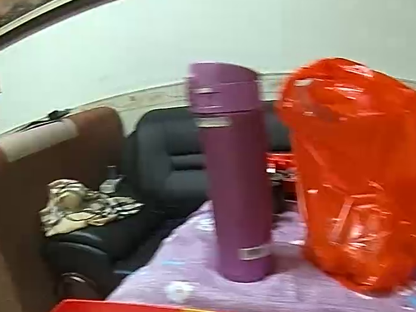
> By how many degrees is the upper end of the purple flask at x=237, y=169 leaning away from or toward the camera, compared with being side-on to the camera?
14 deg toward the camera
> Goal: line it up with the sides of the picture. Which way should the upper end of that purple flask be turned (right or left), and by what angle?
turn it 7 deg right
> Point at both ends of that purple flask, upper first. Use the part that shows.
x=220, y=59 and x=248, y=282
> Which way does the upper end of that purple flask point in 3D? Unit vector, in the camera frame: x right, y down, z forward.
(-0.14, -0.97, -0.18)
